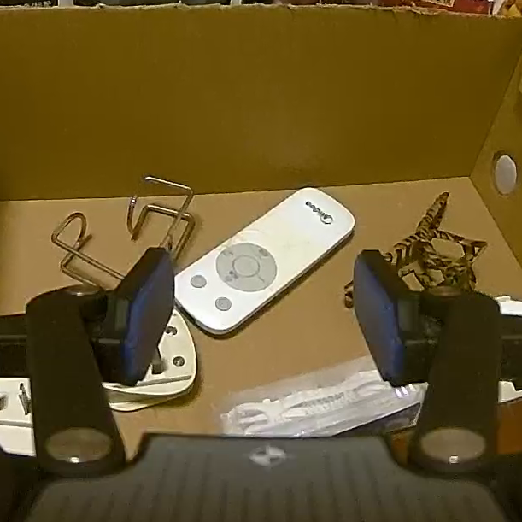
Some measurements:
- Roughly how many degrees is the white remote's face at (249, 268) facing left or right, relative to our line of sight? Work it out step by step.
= Normal (right, down, forward): (0.21, -0.55, -0.81)
Result: right by 14 deg
